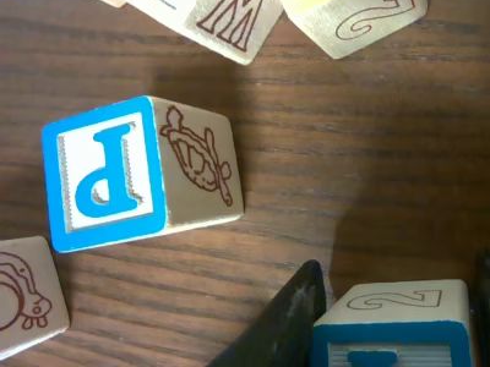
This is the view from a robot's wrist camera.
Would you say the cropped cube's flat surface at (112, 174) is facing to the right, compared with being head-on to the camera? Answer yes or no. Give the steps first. Normal (right, down, forward): x=-0.51, y=0.00, z=-0.86
Result: no
